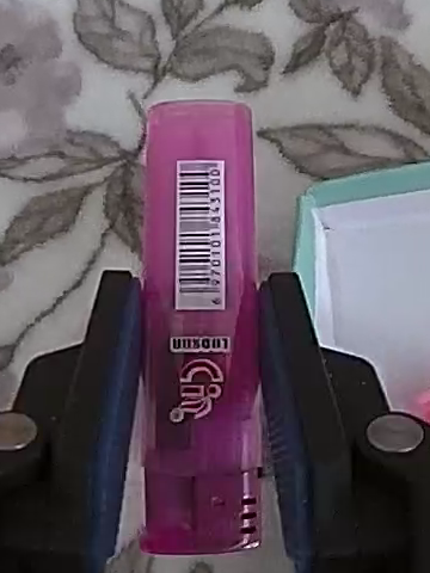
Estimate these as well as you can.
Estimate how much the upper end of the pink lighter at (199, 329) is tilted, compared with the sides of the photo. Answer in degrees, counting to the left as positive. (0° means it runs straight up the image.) 0
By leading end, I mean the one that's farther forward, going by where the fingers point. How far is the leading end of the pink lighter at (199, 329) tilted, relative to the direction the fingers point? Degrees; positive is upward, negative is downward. 50
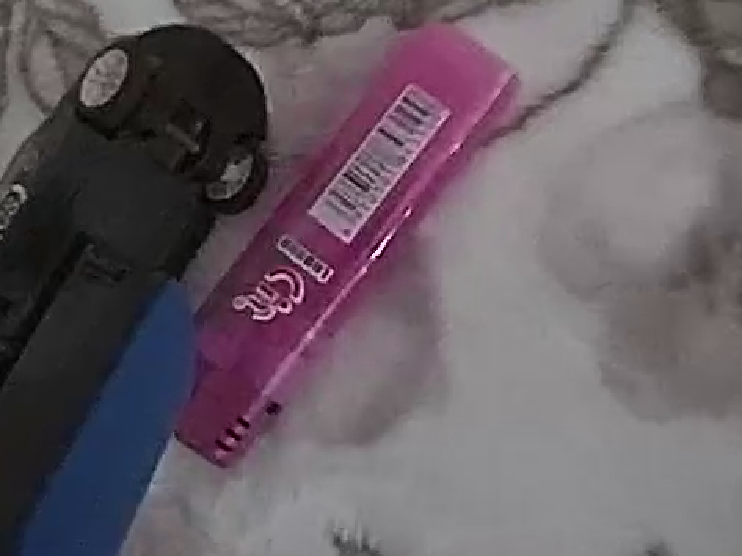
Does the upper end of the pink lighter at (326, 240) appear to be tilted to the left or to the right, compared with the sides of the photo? right
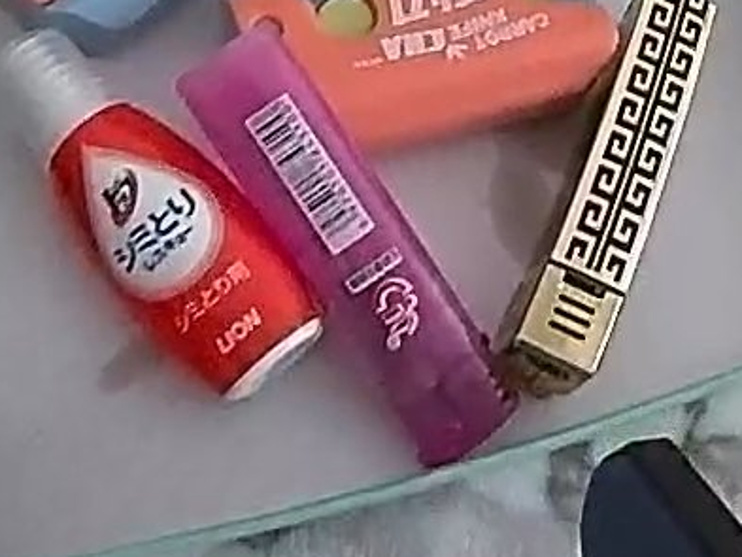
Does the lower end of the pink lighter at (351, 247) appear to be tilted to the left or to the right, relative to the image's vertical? right
